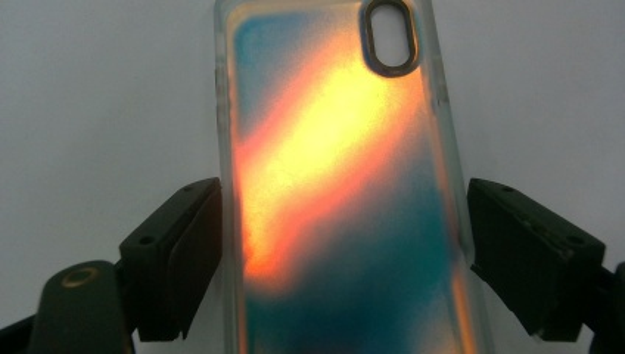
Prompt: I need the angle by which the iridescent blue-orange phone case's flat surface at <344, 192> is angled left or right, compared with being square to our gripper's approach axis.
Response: right by 1°

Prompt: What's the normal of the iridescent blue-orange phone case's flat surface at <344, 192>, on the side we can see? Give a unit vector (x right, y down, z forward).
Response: (0.01, -0.18, -0.98)

